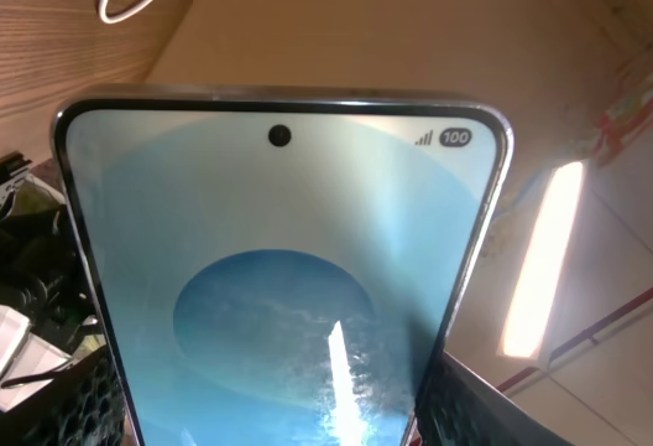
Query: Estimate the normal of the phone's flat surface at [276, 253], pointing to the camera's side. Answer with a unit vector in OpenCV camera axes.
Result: (0.10, 0.49, -0.87)
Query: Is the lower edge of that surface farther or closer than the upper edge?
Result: Farther
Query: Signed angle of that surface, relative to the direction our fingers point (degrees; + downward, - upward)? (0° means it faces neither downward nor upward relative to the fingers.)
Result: 3
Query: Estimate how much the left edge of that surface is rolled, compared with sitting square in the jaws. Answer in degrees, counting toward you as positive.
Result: -1
